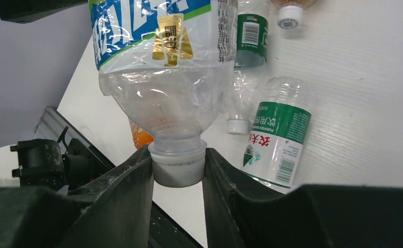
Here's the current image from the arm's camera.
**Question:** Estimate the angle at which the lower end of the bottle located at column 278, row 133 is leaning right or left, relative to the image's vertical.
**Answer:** left by 14 degrees

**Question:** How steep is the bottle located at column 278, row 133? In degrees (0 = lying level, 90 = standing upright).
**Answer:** 2 degrees

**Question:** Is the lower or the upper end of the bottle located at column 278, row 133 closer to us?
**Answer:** the lower end

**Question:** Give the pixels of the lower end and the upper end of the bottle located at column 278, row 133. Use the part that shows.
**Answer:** column 264, row 187 and column 292, row 77

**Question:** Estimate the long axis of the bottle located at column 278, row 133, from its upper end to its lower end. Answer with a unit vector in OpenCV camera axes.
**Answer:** [-0.28, 0.95, -0.12]

